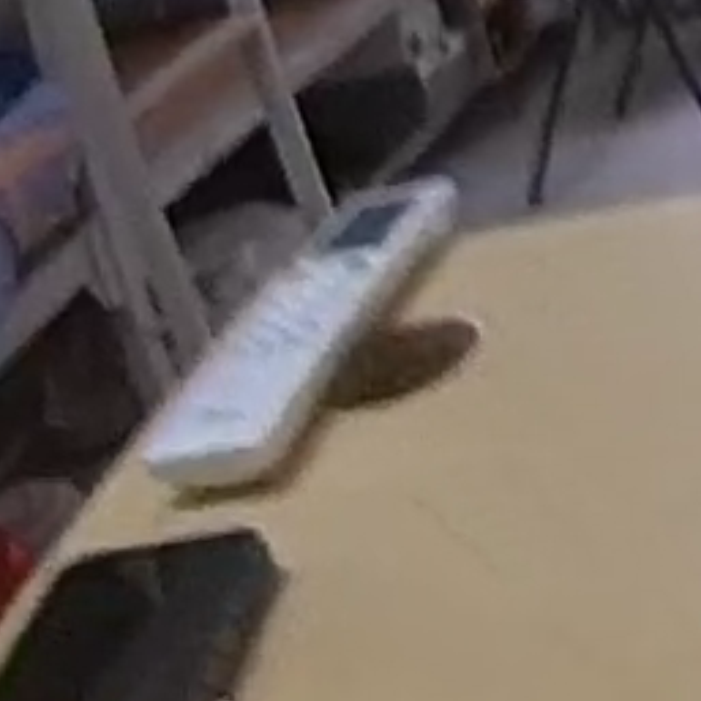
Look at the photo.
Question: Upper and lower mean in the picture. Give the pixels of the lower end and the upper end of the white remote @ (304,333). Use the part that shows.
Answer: (173,495) and (445,177)

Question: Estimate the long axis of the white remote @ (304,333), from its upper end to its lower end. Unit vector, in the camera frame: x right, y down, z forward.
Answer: [-0.44, 0.48, -0.76]

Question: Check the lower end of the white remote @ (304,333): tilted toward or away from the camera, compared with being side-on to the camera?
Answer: Toward

